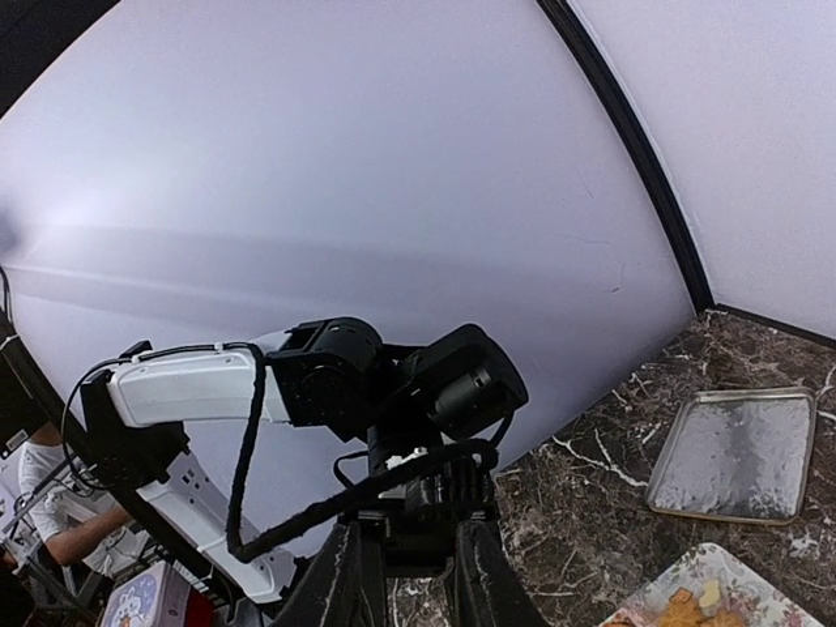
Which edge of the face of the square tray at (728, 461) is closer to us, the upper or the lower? lower
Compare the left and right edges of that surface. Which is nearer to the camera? right
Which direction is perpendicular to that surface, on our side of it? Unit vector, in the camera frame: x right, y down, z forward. [-0.53, -0.80, -0.27]
